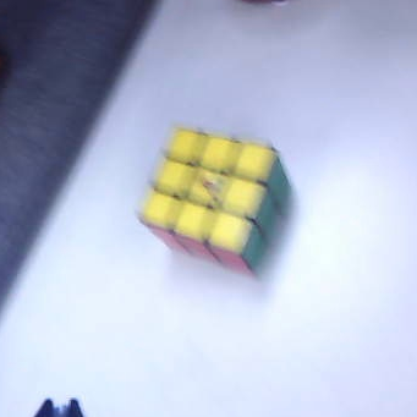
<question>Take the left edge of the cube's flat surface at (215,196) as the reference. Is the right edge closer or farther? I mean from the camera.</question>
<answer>Closer</answer>
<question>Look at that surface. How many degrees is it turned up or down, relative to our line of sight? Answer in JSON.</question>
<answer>{"direction": "up", "degrees": 20}</answer>
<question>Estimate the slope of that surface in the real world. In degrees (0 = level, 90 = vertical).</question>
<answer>1°</answer>
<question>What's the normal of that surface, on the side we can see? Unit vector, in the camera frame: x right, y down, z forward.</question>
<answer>x=-0.25, y=-0.31, z=-0.92</answer>
